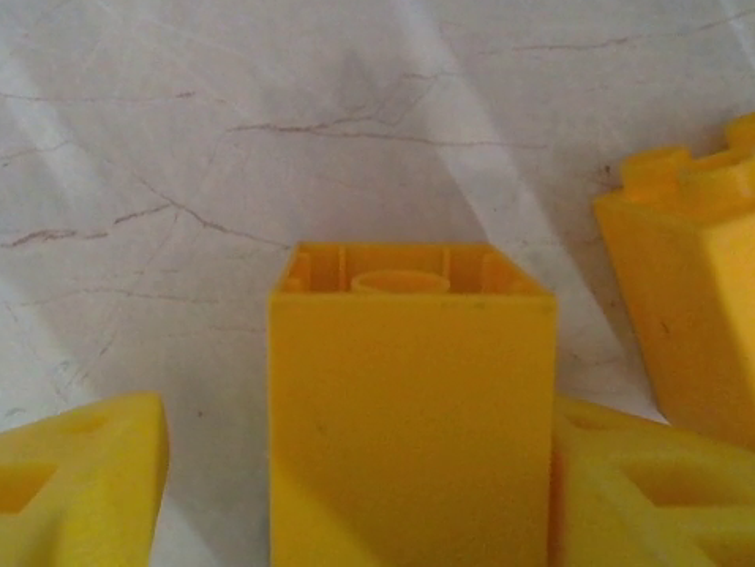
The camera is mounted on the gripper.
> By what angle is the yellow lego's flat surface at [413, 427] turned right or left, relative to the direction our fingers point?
0°
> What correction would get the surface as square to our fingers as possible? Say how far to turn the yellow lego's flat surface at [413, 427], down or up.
turn it 20° down
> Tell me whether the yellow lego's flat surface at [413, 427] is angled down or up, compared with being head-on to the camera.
down
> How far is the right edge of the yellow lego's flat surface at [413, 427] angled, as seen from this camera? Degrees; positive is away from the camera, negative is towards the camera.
8
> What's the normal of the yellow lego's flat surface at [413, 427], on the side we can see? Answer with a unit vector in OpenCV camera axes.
x=0.07, y=0.26, z=-0.96
